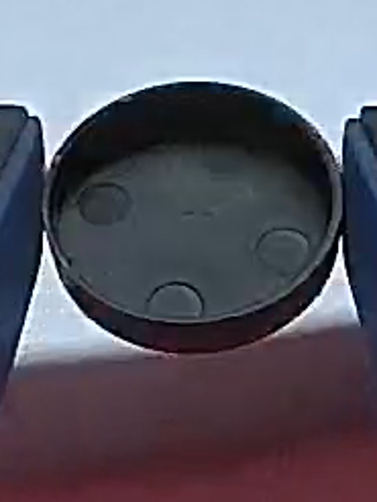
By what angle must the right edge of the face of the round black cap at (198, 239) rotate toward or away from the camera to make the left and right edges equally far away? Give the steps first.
Normal (right, down, forward): [-0.06, -0.54, -0.84]
Result: turn it away from the camera by 4°

